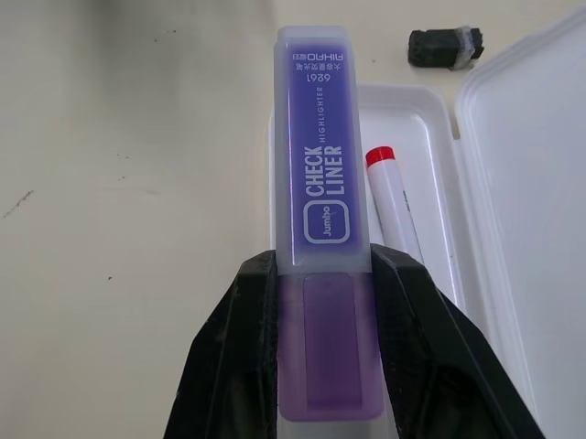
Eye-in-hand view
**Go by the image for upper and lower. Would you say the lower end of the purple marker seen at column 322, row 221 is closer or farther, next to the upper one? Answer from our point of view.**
Closer.

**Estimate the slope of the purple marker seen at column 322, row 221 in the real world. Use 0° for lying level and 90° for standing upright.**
6 deg.

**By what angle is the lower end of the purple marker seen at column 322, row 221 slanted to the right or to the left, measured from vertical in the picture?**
3 deg right.

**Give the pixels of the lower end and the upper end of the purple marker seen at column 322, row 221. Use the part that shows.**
column 333, row 420 and column 311, row 24

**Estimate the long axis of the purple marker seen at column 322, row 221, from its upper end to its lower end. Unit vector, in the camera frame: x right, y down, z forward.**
(0.04, 0.98, -0.21)

